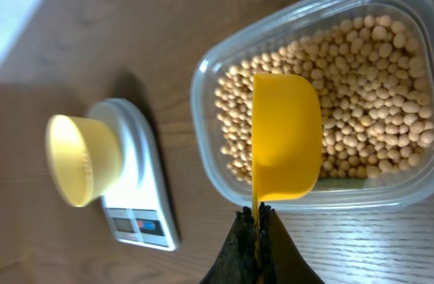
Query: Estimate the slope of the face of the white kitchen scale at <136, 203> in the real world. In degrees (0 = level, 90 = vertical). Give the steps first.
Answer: Normal (right, down, forward): x=-0.63, y=0.26, z=-0.73
Up: x=-0.67, y=0.14, z=-0.73
Result: 7 degrees
